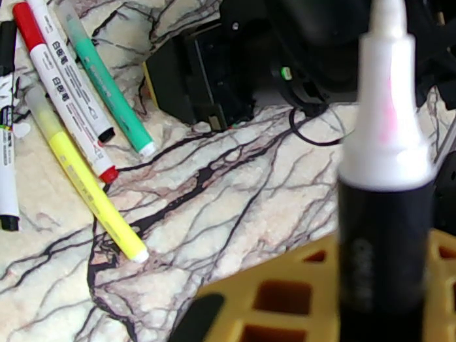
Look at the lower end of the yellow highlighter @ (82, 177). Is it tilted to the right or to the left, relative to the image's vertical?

to the right

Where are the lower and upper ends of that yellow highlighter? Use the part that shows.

(144, 260) and (30, 88)

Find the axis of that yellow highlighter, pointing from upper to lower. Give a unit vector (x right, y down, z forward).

(0.63, 0.78, 0.04)

